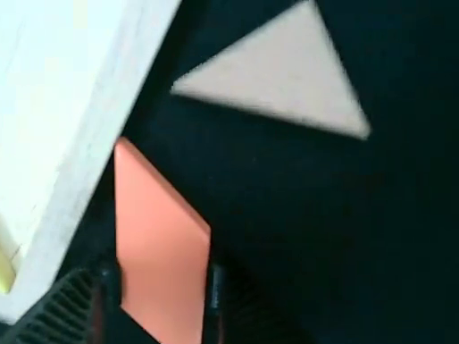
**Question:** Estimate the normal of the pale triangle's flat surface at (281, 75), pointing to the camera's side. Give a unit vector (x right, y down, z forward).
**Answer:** (0.13, 0.31, -0.94)

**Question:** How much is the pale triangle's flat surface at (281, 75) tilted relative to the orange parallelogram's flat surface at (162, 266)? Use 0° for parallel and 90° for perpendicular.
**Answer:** 8 deg

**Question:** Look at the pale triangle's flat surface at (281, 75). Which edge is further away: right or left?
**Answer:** Right

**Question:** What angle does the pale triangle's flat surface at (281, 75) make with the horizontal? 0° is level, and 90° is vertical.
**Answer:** 1 deg

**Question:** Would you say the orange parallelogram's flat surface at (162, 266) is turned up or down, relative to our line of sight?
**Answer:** Down

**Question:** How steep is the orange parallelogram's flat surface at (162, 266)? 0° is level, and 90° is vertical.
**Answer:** 8 deg

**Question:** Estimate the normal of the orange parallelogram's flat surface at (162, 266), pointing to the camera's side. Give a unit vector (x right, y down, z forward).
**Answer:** (0.01, 0.36, -0.93)

